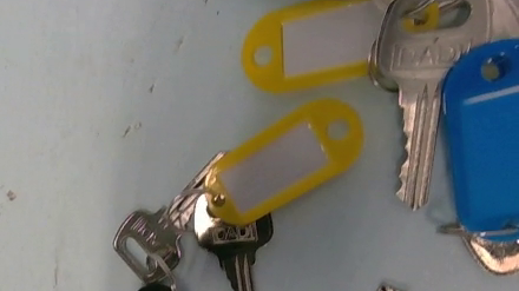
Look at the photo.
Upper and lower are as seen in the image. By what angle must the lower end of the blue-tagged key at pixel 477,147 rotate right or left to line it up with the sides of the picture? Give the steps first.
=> Ends: lower 478,241; upper 477,46
Result: 0 degrees.
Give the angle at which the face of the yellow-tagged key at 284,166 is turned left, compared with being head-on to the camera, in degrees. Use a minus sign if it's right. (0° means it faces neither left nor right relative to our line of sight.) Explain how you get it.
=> Normal (right, down, forward): (-0.16, -0.05, -0.99)
Result: 6
